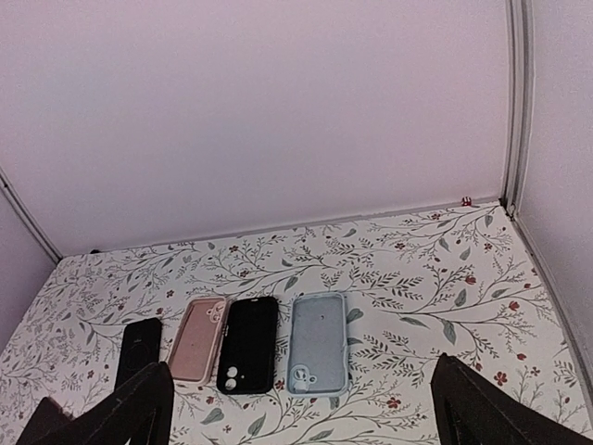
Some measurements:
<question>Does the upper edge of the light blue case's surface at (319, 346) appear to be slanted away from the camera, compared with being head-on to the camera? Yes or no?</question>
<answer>Yes</answer>
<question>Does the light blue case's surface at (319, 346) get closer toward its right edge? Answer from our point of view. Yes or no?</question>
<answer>Yes</answer>
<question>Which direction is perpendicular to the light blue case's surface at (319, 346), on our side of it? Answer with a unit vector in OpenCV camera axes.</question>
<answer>x=-0.26, y=-0.75, z=-0.61</answer>
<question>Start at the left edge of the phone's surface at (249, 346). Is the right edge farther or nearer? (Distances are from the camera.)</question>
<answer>Nearer</answer>
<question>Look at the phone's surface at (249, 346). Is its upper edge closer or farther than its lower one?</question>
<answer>Farther</answer>
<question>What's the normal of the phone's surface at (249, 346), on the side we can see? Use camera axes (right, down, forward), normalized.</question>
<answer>x=-0.27, y=-0.74, z=-0.62</answer>
